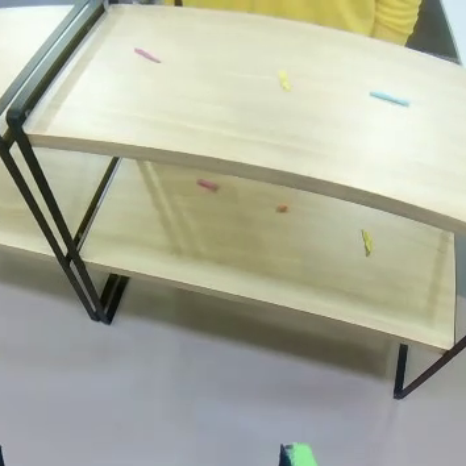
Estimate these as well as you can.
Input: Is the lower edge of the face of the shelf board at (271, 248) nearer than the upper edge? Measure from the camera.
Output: Yes.
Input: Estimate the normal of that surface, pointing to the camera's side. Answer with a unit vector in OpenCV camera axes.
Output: x=0.04, y=-0.57, z=-0.82
